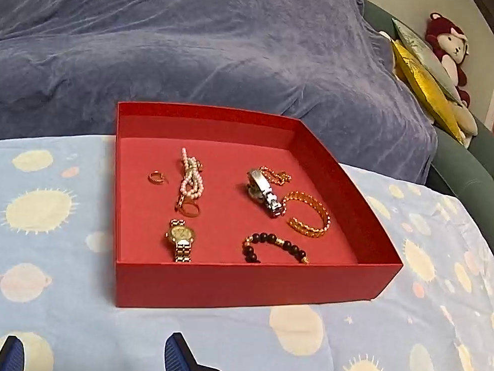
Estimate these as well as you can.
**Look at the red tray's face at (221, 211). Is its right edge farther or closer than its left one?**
Farther

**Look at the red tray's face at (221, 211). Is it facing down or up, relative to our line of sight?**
Up

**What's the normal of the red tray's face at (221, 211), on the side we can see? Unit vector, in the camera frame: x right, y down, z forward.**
[0.27, -0.79, -0.55]

